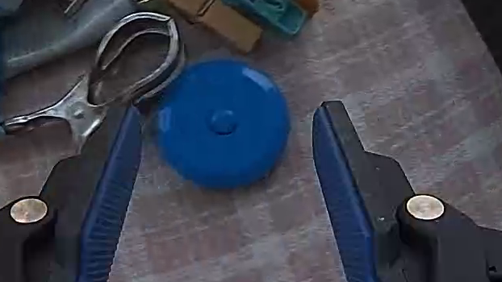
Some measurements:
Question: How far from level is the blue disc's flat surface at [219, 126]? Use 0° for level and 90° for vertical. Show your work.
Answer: Normal (right, down, forward): [0.02, -0.14, -0.99]
Up: [0.04, -0.15, -0.99]
Result: 2°

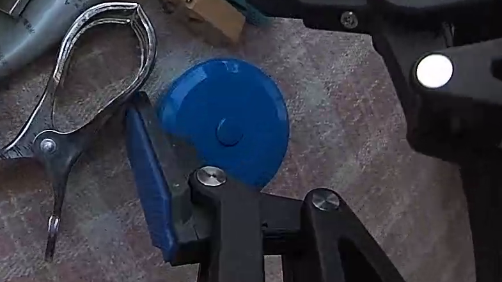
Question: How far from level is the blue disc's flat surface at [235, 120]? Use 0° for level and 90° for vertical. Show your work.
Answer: Normal (right, down, forward): [0.43, 0.00, -0.90]
Up: [0.46, -0.01, -0.89]
Result: 2°

